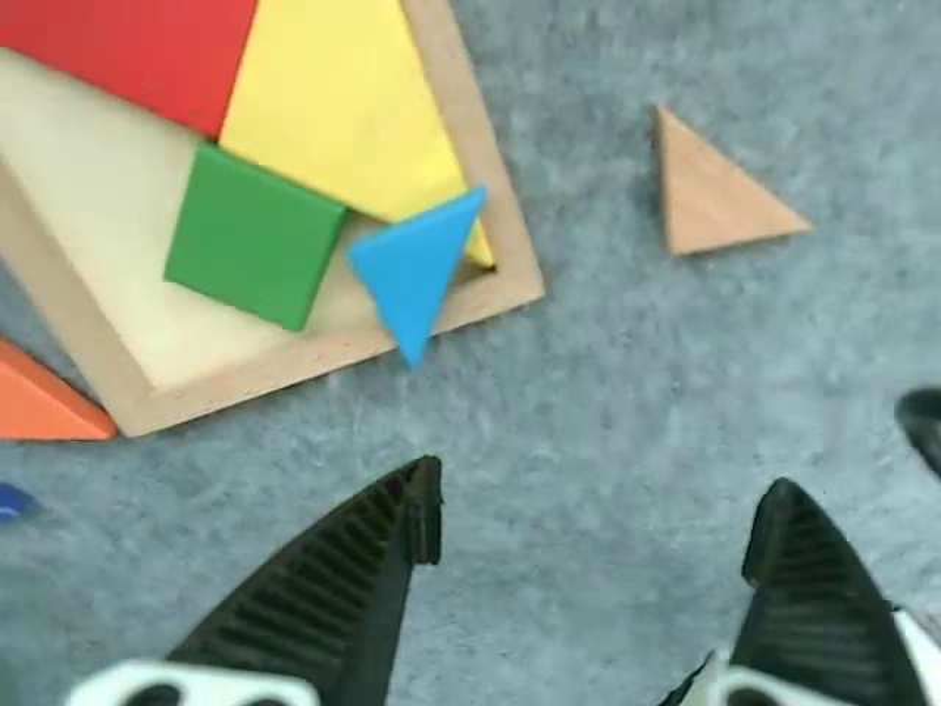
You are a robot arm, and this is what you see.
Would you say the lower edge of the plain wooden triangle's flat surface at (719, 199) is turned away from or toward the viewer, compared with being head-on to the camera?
away

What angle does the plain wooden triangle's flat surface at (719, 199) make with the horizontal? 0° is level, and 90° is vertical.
2°

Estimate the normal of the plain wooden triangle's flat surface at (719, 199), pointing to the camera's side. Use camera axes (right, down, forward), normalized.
(-0.02, 0.41, -0.91)

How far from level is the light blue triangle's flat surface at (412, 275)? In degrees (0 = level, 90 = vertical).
3°

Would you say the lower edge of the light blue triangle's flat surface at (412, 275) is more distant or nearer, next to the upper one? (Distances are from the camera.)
more distant

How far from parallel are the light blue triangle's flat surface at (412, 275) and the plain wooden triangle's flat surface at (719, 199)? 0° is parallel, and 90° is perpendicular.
4°

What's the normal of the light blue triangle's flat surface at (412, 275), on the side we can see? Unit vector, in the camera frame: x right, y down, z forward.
(-0.03, 0.47, -0.88)

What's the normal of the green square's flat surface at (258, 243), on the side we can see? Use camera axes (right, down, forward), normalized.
(-0.04, 0.43, -0.90)

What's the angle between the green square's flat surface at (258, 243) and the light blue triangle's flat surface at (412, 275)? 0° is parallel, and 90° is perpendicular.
3°

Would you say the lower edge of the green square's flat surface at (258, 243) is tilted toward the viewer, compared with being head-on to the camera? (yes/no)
no

